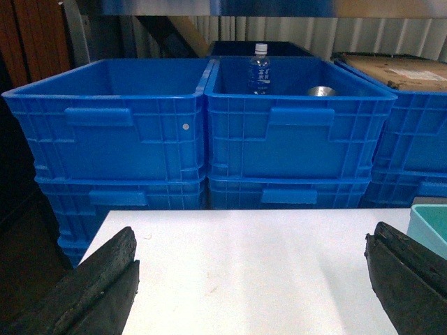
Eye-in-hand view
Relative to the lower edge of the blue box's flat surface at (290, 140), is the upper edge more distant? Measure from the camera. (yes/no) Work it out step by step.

Normal (right, down, forward): (-0.02, 0.52, -0.85)
Result: no

